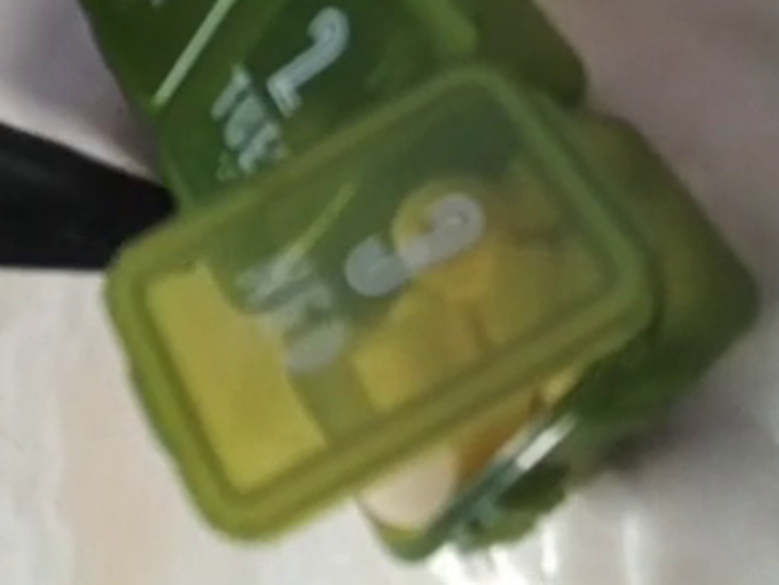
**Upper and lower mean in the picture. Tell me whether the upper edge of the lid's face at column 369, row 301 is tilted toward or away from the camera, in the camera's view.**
Away.

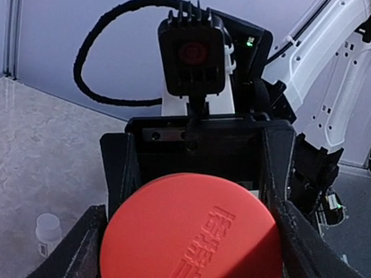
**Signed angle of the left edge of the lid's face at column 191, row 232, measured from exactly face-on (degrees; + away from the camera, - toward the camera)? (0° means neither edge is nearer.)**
0

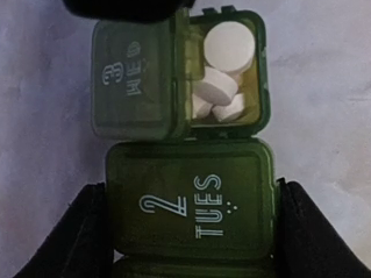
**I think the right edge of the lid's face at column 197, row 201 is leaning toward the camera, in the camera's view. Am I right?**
Yes.

